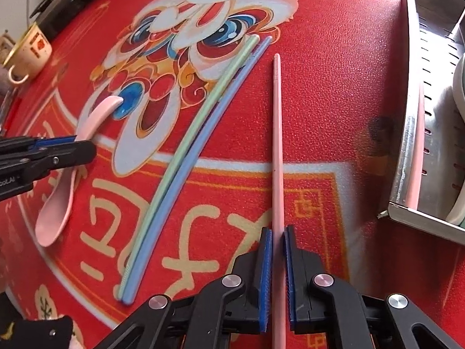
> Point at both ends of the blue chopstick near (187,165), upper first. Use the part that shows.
(270,36) and (126,304)
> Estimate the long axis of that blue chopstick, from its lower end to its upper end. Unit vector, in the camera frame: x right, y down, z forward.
(0.46, -0.88, 0.15)
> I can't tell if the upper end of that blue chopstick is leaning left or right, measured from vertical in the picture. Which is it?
Right
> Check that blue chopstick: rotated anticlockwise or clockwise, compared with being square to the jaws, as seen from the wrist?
Clockwise
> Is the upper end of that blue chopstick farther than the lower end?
Yes
